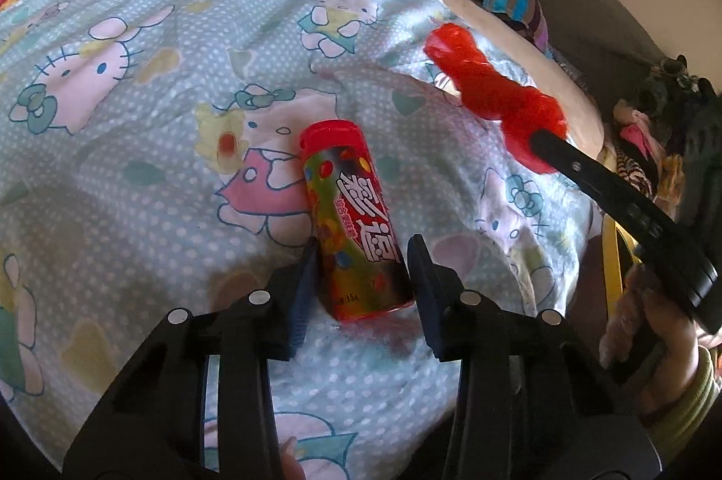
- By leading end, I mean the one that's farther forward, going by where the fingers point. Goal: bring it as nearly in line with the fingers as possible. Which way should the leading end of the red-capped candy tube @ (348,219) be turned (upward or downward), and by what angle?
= turn it down by 45 degrees
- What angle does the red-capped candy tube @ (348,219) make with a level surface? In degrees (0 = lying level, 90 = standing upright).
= 2 degrees
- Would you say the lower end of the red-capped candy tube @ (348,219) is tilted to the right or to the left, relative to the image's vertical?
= right
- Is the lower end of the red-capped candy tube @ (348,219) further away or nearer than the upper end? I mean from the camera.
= nearer
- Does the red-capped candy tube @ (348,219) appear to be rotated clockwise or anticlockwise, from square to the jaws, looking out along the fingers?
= anticlockwise
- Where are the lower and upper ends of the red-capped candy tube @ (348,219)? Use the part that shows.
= (372,317) and (327,120)
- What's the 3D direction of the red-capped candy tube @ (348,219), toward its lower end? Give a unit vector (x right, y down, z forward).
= x=0.22, y=0.93, z=-0.29
